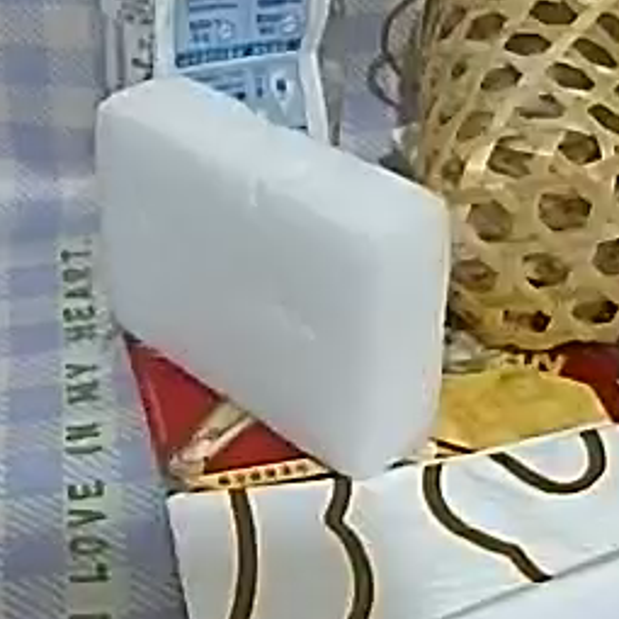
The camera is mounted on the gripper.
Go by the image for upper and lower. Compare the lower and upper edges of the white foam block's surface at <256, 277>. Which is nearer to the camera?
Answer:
the upper edge
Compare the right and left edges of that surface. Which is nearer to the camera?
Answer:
the right edge
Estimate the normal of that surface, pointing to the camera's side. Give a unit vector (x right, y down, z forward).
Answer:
(-0.70, 0.31, -0.65)
